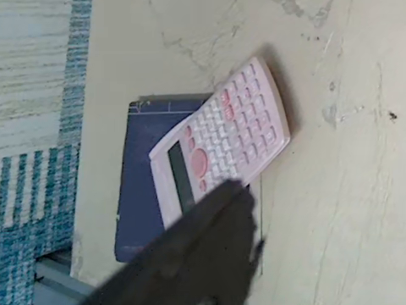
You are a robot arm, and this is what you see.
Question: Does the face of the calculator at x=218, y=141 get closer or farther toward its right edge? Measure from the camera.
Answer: Closer.

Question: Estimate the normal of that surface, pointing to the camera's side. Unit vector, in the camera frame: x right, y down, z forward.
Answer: (-0.82, 0.10, -0.56)

